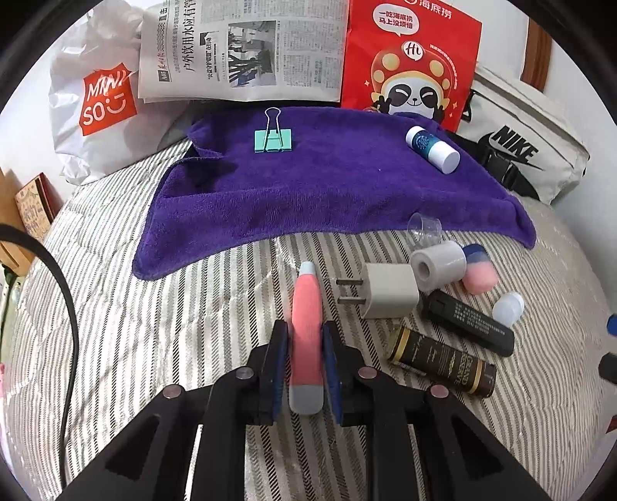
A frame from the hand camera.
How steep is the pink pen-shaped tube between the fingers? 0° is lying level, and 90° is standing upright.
4°.
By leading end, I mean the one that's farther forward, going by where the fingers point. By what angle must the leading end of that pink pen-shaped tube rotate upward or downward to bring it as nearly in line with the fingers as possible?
Turn it 43° downward.
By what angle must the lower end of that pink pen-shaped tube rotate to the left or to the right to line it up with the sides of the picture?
Turn it 1° to the right.
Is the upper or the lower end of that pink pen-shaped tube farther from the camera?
The upper end.
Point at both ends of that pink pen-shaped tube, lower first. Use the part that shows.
(x=305, y=415) and (x=307, y=261)
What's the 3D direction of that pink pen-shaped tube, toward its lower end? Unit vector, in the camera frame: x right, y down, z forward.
(0.00, 0.81, -0.59)
